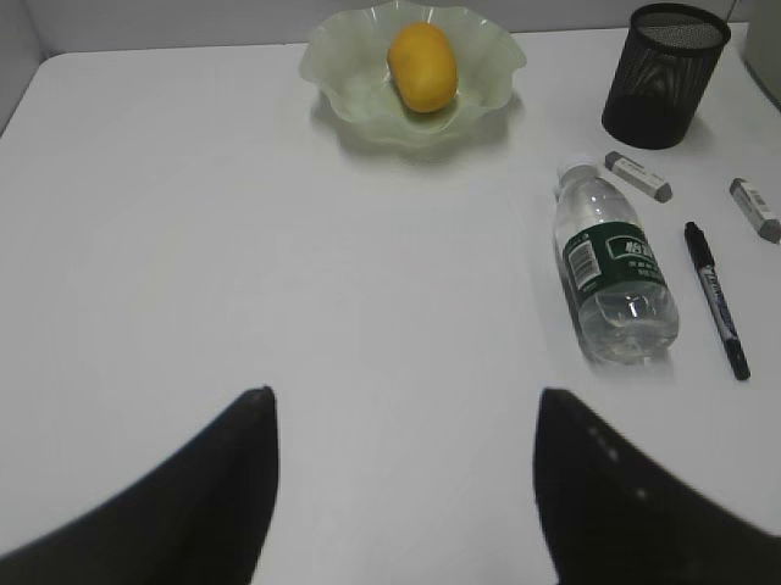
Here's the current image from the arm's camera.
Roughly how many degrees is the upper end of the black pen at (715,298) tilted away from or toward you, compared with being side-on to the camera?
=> away from me by 35°
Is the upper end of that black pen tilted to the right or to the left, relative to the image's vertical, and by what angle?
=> to the left by 19°
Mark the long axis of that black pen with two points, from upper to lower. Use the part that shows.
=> (688,222) and (744,379)
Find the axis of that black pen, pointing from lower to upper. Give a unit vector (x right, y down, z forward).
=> [0.07, -0.79, 0.61]
